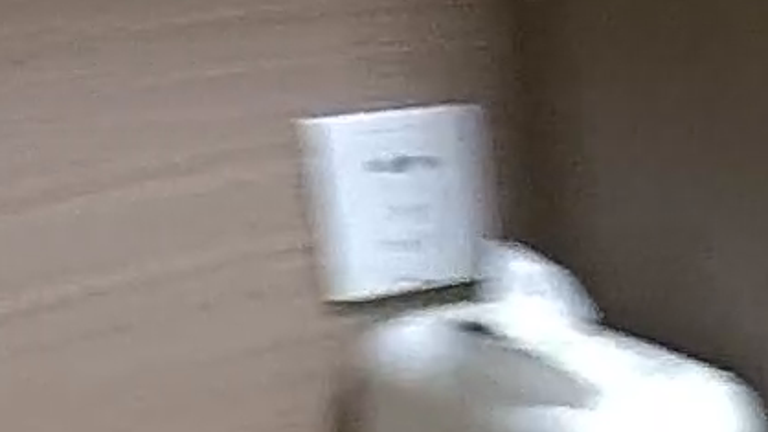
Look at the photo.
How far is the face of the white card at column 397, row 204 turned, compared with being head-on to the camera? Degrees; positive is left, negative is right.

-30

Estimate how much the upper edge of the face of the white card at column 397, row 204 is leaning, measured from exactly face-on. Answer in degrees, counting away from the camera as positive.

-7

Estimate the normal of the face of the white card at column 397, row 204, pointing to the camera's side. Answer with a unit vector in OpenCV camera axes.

[0.49, 0.11, -0.87]

